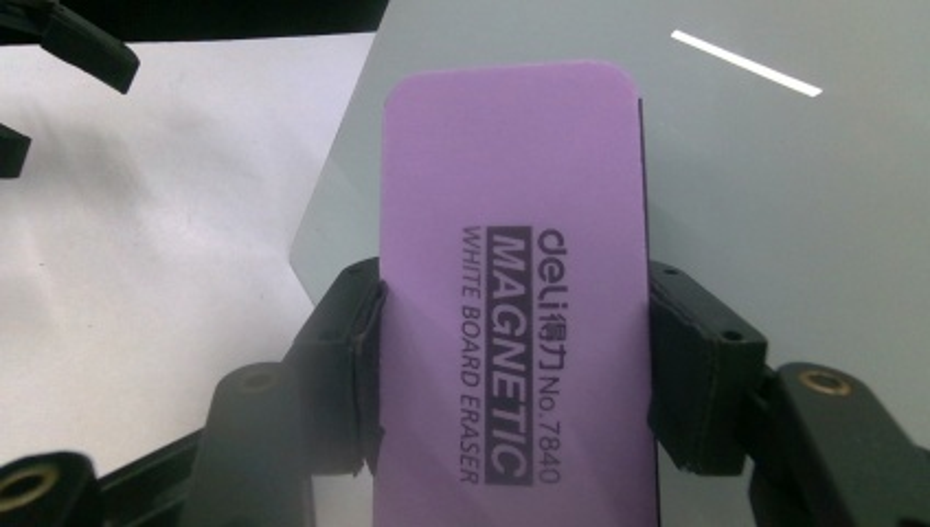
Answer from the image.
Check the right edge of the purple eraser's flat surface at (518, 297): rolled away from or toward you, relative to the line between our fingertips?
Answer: toward
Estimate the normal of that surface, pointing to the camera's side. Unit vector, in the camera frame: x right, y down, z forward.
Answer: (-0.13, -0.15, -0.98)
